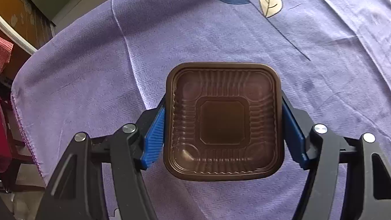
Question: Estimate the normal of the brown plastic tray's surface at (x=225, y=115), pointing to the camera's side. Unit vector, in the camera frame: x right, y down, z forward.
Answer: [-0.13, -0.02, -0.99]

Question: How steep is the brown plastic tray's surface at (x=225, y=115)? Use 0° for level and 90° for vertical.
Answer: 6 degrees

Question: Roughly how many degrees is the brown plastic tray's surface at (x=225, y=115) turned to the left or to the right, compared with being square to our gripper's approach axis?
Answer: Right by 1 degree

